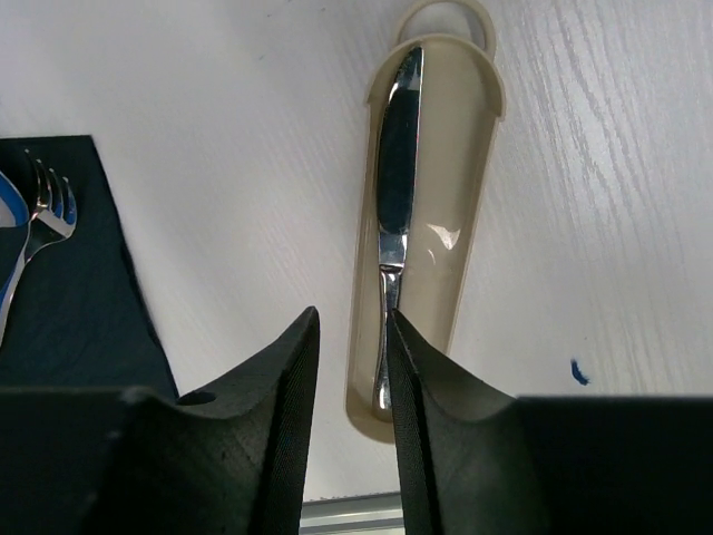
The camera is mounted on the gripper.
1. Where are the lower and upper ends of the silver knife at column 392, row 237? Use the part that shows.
column 377, row 419 and column 408, row 45
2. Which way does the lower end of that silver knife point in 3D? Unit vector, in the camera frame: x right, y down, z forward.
x=-0.03, y=0.88, z=0.48
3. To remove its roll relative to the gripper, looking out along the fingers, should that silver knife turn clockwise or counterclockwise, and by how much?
Turn it 2 deg CCW
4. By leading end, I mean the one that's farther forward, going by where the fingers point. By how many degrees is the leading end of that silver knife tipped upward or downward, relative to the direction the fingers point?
69 deg up
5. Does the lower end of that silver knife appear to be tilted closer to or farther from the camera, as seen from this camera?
Farther
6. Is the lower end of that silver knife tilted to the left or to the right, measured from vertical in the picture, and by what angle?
5 deg left
